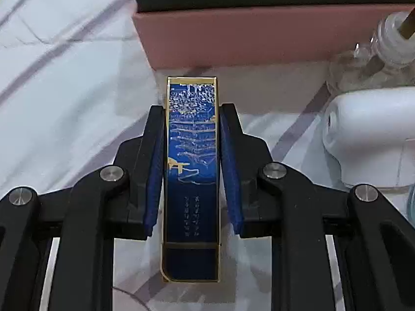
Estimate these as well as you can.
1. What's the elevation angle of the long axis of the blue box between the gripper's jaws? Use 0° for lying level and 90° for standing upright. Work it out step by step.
Ends: upper (192,77); lower (191,282)
Axis, lower to upper (right, down, forward): x=-0.02, y=-0.98, z=0.18
Up: x=0.00, y=-0.22, z=-0.98
Result: 2 deg
